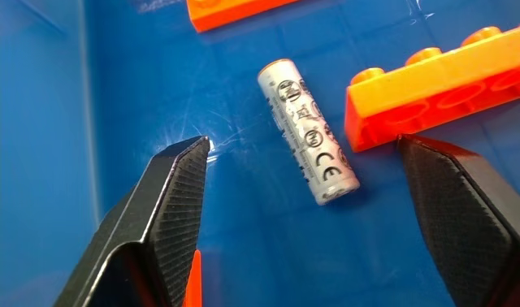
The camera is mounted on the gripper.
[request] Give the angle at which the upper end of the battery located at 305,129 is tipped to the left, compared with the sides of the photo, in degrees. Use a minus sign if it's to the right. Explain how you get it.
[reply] Ends: upper 271,63; lower 340,196
Result: 28
